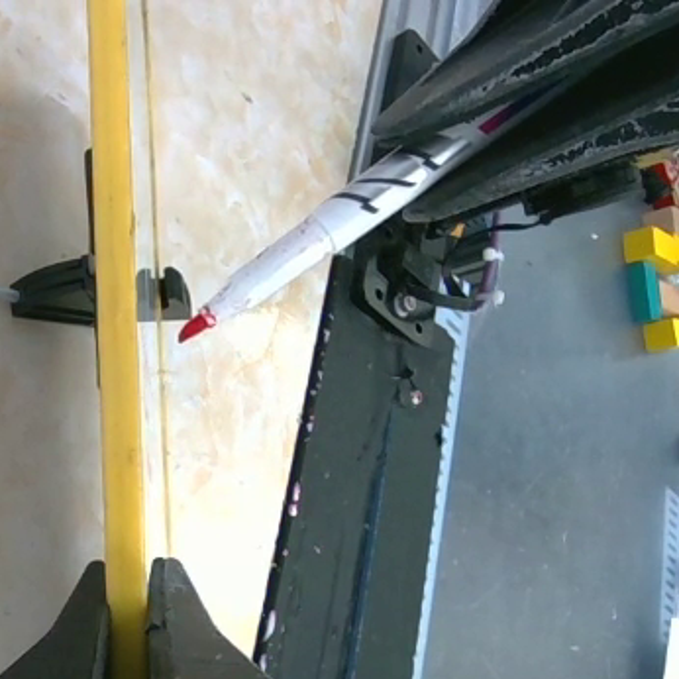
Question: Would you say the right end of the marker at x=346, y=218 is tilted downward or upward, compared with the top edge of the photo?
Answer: Up.

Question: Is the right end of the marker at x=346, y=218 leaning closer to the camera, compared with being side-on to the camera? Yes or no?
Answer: No.

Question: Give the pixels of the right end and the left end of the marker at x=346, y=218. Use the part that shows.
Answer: x=545, y=81 and x=176, y=335

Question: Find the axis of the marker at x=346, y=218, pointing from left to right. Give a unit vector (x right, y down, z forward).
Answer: [0.82, -0.55, 0.16]

